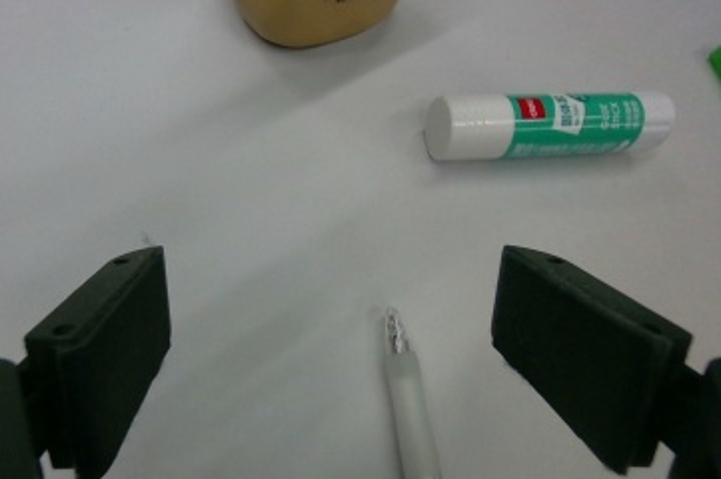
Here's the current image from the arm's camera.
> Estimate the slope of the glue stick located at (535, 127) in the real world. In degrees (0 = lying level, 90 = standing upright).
1°
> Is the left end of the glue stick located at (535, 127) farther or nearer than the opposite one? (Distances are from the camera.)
nearer
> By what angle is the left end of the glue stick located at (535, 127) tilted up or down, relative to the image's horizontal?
1° down
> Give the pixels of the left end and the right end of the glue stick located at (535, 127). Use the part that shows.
(426, 129) and (673, 124)
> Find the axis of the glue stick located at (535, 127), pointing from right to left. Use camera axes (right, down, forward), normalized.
x=-0.97, y=0.05, z=-0.24
